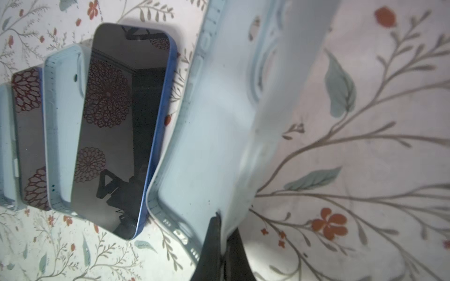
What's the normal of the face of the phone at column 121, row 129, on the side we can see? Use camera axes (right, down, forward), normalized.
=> (-0.29, 0.07, -0.96)
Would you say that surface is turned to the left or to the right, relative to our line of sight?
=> left
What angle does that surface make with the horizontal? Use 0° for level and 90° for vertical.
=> 4°
